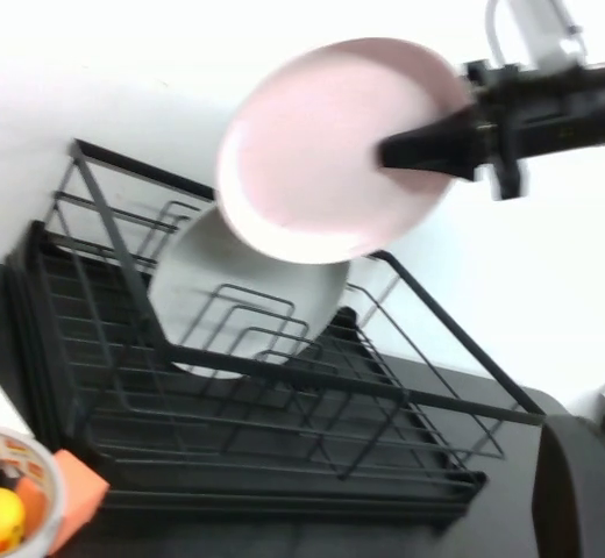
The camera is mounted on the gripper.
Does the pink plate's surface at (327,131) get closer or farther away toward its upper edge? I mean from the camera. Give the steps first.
Normal (right, down, forward): [0.17, 0.64, -0.75]
Result: Closer.
